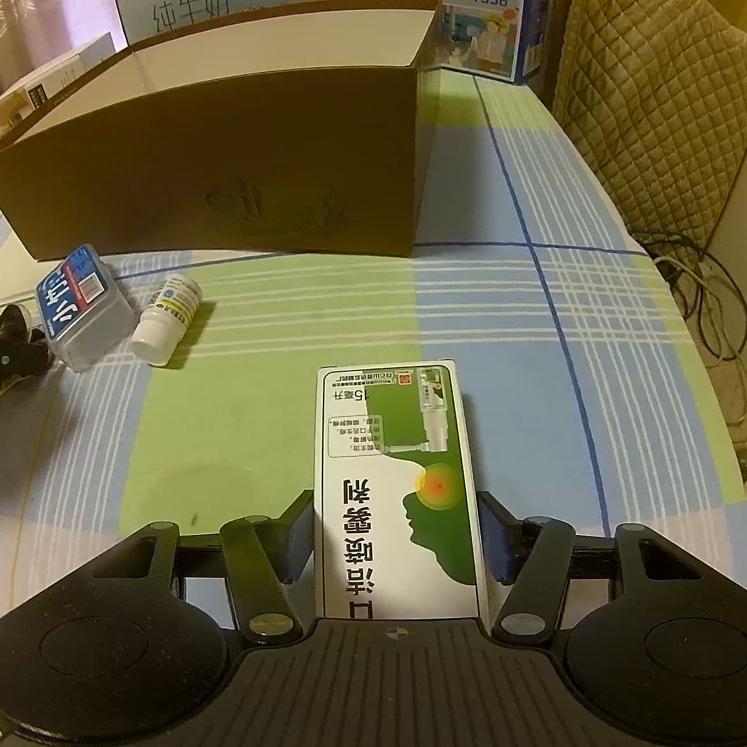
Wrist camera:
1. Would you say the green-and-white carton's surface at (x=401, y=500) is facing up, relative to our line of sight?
Yes.
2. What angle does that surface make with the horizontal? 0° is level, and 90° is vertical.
2°.
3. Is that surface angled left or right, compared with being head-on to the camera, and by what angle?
Left by 1°.
